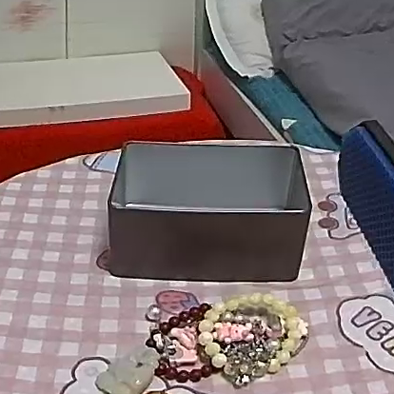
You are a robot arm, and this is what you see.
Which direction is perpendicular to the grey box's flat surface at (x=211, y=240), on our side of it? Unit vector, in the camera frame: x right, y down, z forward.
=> [-0.02, 0.57, -0.82]
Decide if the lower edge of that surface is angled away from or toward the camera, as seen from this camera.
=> away
